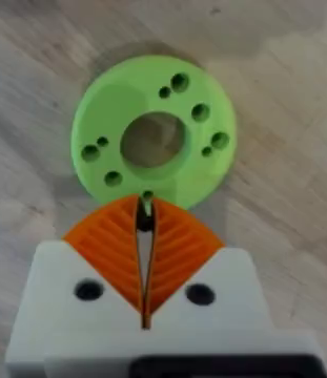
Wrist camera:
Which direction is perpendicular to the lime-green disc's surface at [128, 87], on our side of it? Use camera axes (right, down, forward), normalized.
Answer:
x=0.19, y=0.46, z=-0.87
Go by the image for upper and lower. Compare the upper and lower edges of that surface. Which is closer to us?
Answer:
Upper.
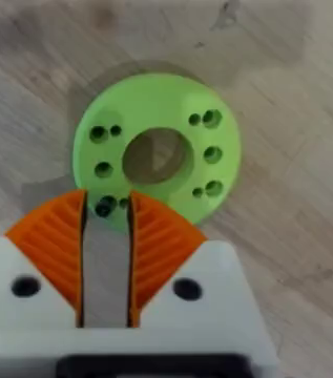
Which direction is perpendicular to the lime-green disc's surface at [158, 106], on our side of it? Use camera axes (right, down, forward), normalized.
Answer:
x=0.23, y=0.33, z=-0.92
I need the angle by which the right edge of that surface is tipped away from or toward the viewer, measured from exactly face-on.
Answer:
12 degrees away.
